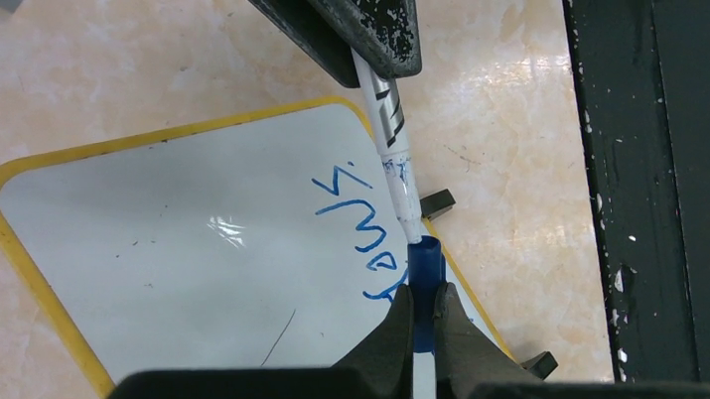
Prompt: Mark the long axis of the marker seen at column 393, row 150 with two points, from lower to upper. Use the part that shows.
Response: column 417, row 242 and column 366, row 48

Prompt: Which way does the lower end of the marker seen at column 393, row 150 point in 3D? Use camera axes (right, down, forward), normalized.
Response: [0.28, 0.93, 0.24]

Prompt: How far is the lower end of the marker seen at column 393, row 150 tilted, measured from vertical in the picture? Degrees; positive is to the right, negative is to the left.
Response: 15

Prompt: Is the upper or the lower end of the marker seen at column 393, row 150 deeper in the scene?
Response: Lower

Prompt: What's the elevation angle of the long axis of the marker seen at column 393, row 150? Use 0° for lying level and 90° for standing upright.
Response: 19 deg

